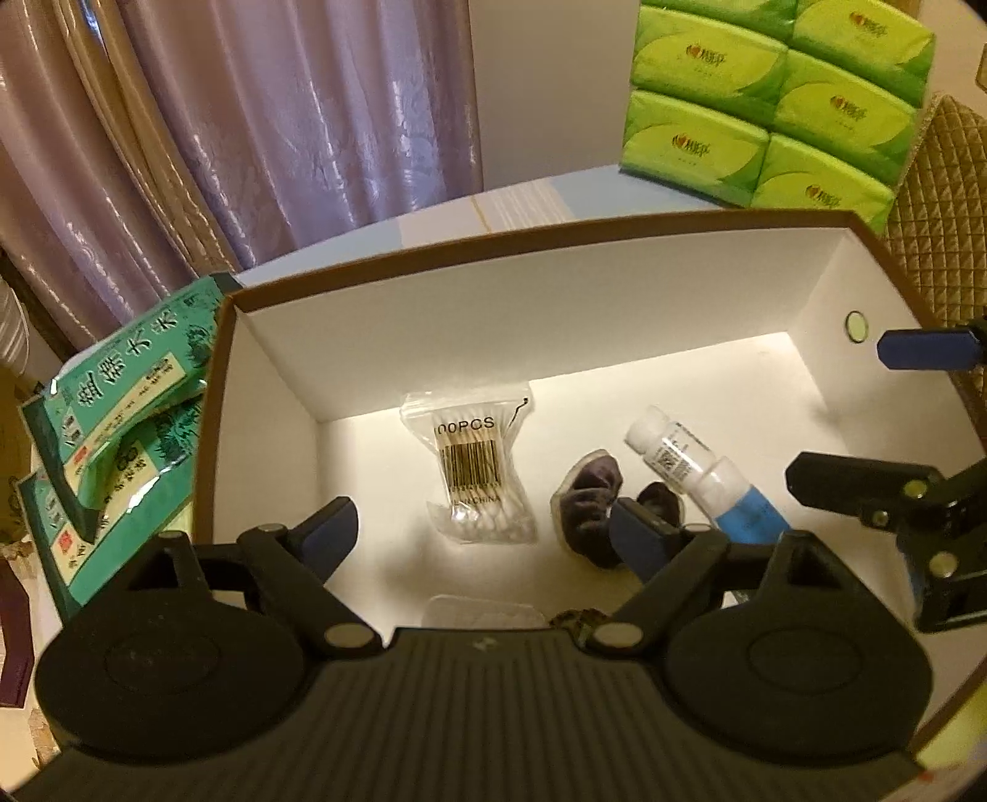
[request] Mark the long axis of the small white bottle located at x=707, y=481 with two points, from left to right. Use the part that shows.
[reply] x=635, y=421 and x=778, y=542
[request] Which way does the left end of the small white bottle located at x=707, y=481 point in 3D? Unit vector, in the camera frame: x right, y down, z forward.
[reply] [-0.68, -0.60, 0.42]
